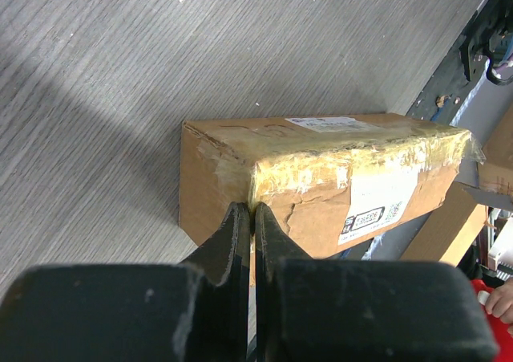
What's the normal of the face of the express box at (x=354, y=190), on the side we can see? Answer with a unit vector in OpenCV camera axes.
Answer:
(0.59, 0.37, -0.71)
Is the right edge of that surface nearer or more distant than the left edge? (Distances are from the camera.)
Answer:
more distant
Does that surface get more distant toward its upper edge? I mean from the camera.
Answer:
no
